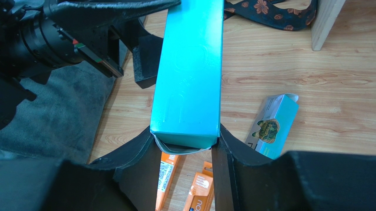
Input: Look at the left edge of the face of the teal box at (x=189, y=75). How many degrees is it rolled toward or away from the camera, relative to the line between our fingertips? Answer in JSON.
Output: {"direction": "away", "degrees": 7}
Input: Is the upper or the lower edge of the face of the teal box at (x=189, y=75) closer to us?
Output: lower
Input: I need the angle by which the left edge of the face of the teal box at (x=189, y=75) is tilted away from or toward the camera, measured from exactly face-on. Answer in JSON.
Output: {"direction": "away", "degrees": 7}
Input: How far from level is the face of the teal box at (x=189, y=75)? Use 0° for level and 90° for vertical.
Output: 14 degrees
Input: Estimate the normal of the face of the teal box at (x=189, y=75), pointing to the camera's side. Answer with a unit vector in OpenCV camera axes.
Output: x=-0.12, y=-0.30, z=-0.95
